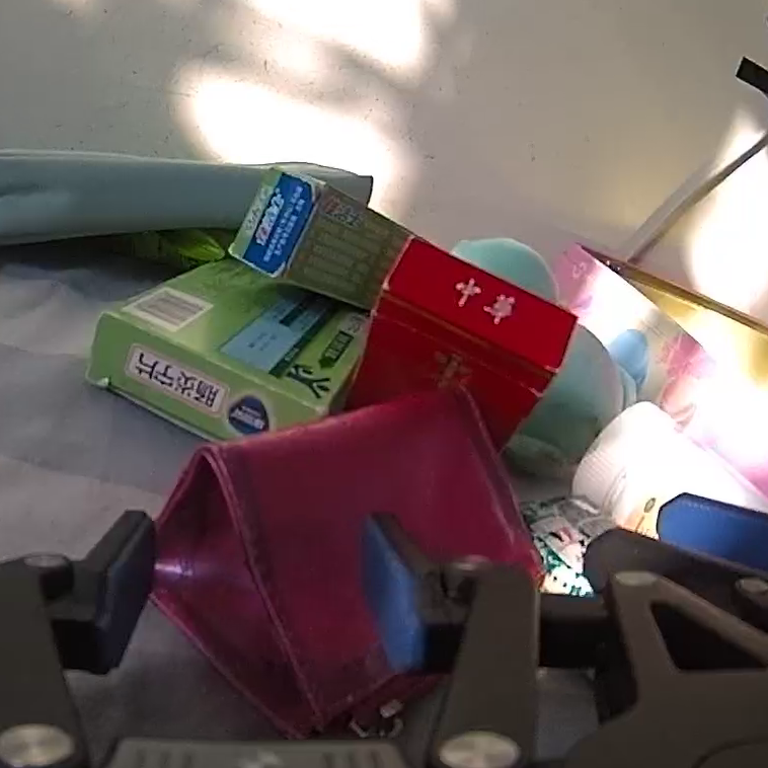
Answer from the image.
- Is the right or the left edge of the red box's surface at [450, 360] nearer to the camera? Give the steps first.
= Normal (right, down, forward): x=-0.29, y=0.63, z=-0.72
Result: The right edge
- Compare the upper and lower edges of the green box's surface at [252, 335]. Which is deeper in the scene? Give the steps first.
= Normal (right, down, forward): x=0.38, y=-0.85, z=-0.37
Result: The upper edge
